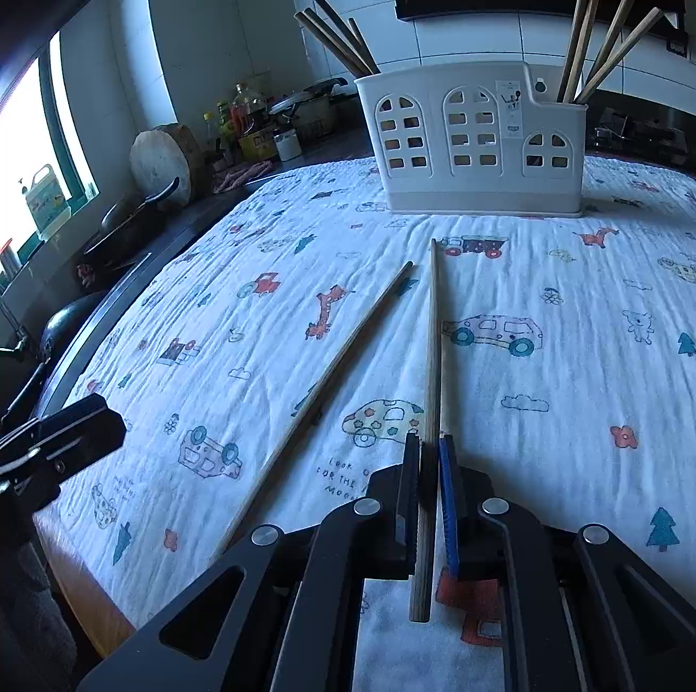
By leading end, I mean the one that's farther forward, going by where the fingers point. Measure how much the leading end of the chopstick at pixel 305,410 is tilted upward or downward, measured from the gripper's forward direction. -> 39° upward.
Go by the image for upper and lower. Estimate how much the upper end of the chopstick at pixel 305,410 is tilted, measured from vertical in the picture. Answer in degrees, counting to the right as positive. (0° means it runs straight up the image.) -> 33
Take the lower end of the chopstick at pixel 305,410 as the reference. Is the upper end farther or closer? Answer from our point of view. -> Farther.
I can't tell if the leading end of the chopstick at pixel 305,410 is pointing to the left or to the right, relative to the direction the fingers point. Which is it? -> To the right.
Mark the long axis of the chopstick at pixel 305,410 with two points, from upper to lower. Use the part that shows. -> 410,261 and 215,564
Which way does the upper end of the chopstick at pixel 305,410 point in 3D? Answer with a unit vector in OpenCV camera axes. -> x=0.51, y=-0.72, z=0.47
